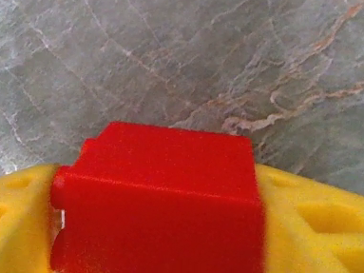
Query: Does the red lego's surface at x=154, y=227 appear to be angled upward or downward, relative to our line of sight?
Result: down
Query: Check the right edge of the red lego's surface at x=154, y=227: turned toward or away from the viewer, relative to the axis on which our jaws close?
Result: toward
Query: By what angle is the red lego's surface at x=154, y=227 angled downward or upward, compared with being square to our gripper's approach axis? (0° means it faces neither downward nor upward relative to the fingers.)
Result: 19 deg up
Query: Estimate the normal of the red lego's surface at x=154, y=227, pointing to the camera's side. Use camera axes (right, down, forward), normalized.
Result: [-0.06, 0.36, -0.93]
